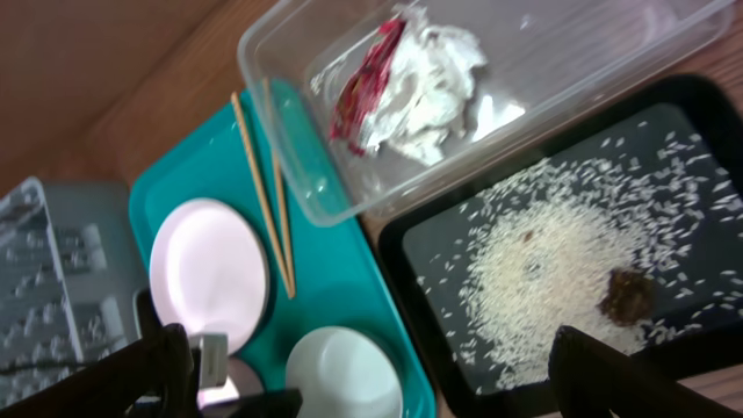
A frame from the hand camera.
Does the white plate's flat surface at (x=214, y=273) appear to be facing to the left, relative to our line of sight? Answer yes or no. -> Yes
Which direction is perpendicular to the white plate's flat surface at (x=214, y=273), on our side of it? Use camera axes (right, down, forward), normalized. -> x=-0.39, y=0.01, z=-0.92
